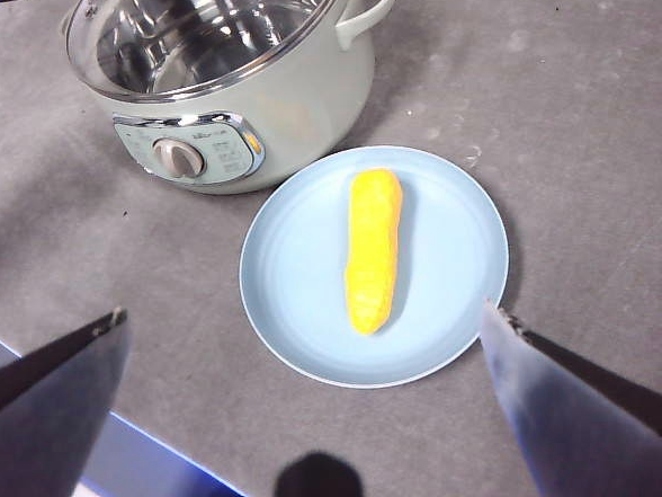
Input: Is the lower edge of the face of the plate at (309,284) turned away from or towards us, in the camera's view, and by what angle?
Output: Towards us by 25 deg
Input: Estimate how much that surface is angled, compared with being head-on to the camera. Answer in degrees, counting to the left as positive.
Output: 16
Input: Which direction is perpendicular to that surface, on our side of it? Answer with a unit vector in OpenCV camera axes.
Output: x=-0.21, y=-0.48, z=-0.85
